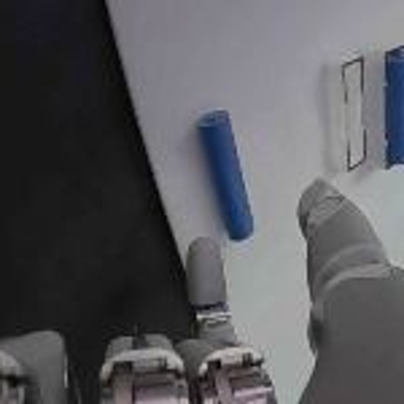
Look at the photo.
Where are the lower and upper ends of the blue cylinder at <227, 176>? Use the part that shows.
<243, 238> and <211, 113>
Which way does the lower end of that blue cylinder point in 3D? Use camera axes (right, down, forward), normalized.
x=0.32, y=0.81, z=0.49
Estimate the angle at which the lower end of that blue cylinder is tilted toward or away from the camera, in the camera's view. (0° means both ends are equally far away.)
29 degrees away from the camera
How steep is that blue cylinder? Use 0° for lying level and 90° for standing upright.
3 degrees
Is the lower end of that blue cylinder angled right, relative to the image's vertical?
yep
